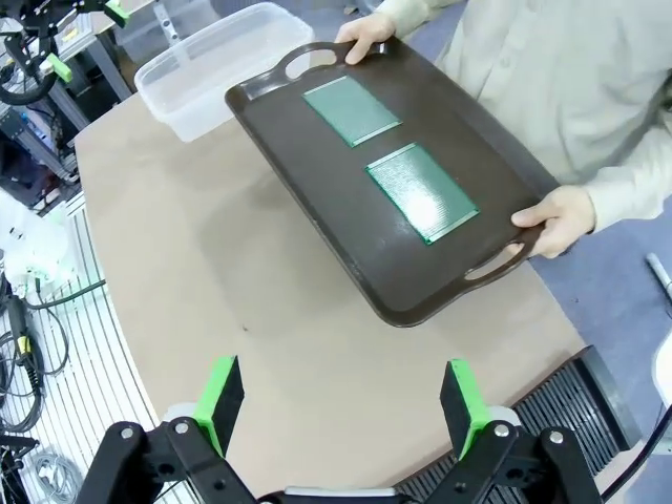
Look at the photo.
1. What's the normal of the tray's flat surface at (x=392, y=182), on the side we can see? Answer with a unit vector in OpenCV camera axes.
(-0.03, -0.39, -0.92)
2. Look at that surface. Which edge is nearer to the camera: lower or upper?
The lower edge.
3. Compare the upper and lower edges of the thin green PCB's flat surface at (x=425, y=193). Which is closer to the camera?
The lower edge.
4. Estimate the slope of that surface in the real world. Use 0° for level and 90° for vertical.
3 deg.
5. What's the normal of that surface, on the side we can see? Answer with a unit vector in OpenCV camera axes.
(-0.03, -0.40, -0.92)
